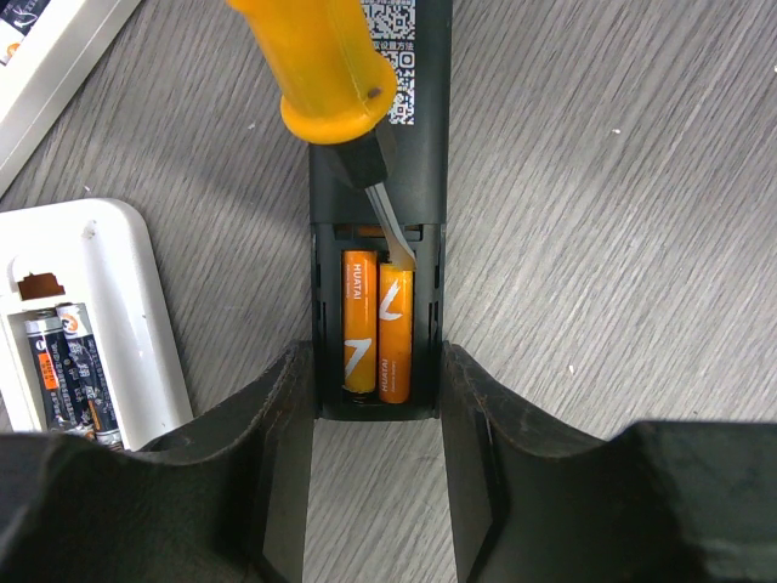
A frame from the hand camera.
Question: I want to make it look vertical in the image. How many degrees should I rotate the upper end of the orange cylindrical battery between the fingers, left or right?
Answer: Turn it left by 1 degree.

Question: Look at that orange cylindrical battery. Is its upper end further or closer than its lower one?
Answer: Closer.

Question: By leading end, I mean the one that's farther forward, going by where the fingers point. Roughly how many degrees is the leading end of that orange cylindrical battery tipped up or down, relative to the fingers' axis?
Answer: Up by 46 degrees.

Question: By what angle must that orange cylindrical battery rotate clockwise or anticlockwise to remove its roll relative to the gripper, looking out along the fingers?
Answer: Turn it anticlockwise by 1 degree.

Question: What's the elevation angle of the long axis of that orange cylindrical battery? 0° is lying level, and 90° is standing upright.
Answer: 2 degrees.

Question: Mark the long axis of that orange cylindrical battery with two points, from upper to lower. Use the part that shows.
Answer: (361,251) and (360,393)

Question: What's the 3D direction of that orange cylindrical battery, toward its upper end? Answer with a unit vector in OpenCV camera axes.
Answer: (0.02, -0.99, -0.11)

